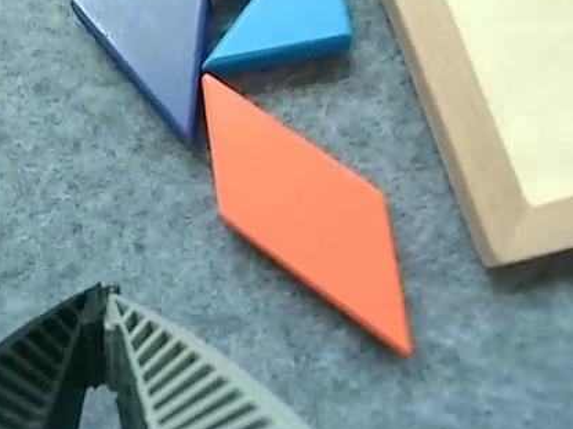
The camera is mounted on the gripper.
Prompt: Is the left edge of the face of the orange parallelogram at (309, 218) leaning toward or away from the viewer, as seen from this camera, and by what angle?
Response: 3° toward the viewer

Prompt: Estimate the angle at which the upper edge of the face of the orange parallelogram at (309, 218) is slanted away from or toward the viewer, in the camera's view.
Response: 8° away from the viewer

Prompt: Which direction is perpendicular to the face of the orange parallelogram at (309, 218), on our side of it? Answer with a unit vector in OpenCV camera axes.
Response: [0.01, -0.14, -0.99]

